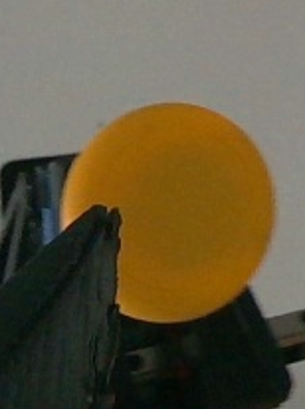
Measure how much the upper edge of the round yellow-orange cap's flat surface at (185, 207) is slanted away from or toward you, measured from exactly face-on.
Away by 3°
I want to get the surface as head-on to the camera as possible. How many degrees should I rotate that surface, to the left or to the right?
Turn it left by 5°
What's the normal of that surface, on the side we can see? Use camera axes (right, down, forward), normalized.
x=0.04, y=-0.05, z=-1.00
